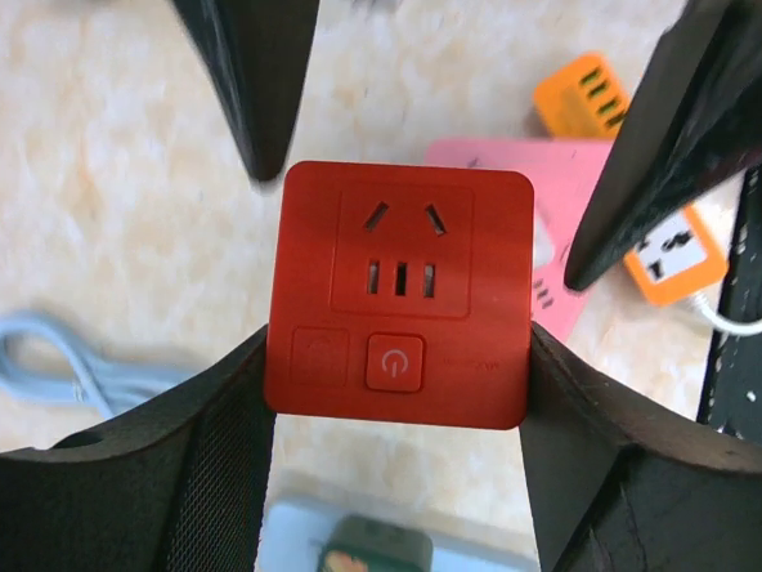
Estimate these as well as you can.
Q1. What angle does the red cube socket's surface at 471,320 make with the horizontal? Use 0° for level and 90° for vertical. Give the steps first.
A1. Normal (right, down, forward): [-0.06, -0.14, -0.99]
Up: [-0.14, -0.10, -0.99]
Result: 5 degrees.

